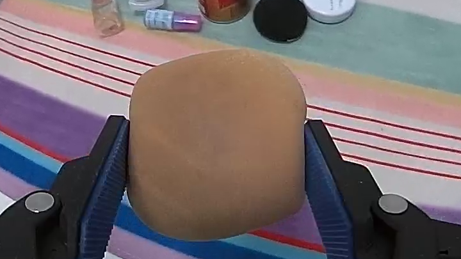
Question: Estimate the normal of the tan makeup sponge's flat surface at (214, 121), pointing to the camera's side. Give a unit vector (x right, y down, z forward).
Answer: (-0.02, -0.35, -0.94)

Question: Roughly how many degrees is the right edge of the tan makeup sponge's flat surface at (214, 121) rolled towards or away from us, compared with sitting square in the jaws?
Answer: 4 deg towards

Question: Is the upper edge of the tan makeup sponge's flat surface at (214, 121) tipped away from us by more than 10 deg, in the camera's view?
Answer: yes

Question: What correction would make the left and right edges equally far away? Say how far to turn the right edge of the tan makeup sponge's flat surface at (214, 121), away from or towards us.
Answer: turn it 3 deg away from us

